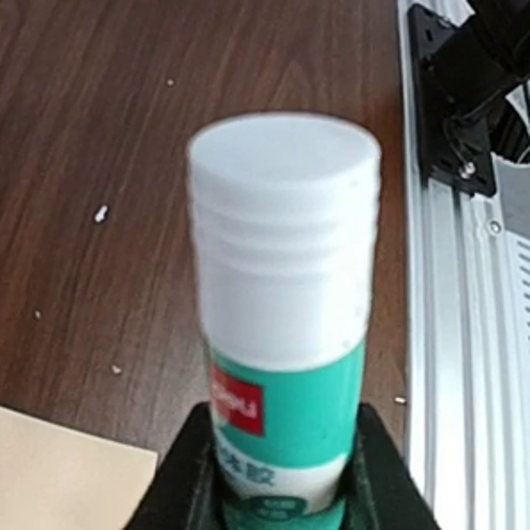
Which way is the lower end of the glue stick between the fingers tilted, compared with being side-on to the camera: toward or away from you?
away
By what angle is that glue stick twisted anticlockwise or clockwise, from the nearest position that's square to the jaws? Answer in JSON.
{"direction": "none", "degrees": 0}
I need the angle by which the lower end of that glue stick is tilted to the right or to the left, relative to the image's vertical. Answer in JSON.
{"direction": "left", "degrees": 1}
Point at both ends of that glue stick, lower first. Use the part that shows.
<286, 527> and <294, 114>
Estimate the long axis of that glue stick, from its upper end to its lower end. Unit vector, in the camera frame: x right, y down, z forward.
[0.00, 0.86, 0.51]
